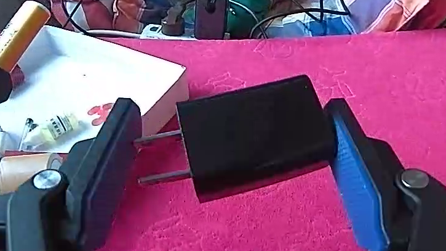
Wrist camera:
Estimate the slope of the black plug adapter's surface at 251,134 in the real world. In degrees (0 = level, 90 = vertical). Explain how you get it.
Normal (right, down, forward): x=-0.02, y=-0.33, z=-0.94
Up: x=-0.15, y=-0.71, z=-0.69
Result: 28 degrees
